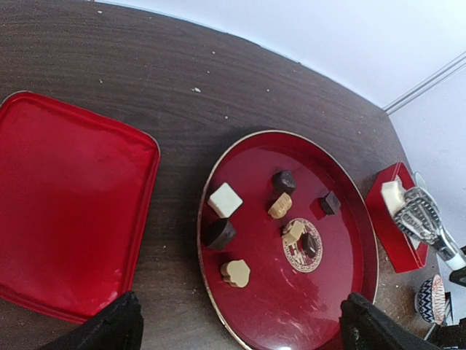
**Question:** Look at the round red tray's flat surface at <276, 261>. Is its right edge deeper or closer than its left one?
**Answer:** Deeper.

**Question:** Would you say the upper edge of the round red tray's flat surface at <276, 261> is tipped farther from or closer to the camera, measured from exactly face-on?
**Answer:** Farther.

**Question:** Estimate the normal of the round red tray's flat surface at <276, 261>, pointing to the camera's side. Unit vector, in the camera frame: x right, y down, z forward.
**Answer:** [0.49, -0.40, -0.78]

